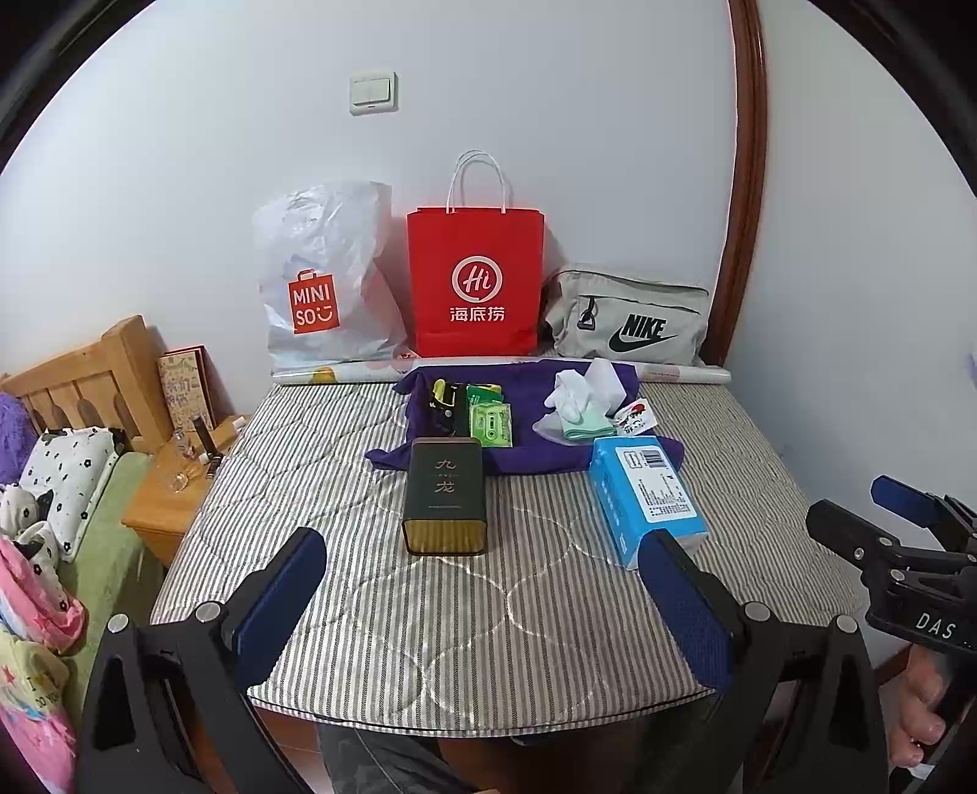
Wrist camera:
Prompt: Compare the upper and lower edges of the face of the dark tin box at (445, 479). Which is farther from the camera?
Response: The upper edge

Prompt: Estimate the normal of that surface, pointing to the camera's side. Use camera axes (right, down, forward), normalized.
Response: (0.04, -0.83, -0.55)

